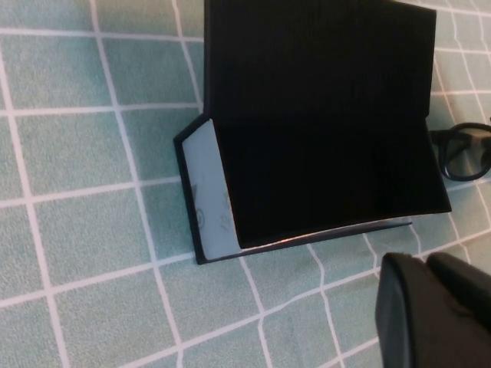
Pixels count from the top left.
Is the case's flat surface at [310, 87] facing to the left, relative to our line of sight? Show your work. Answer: Normal (right, down, forward): (0.55, 0.08, -0.83)
Result: No
